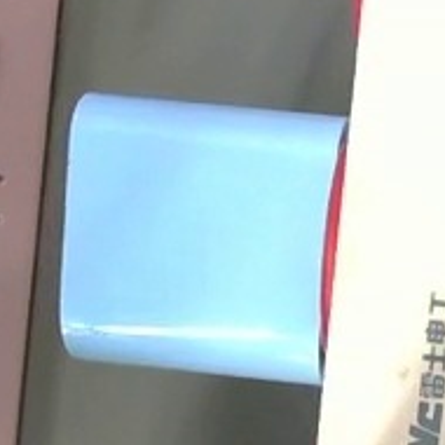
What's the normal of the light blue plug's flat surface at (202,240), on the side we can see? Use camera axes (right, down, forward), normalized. [-0.33, -0.05, -0.94]
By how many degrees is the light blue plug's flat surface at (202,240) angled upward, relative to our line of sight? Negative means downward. 2
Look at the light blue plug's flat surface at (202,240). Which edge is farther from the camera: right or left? the left edge
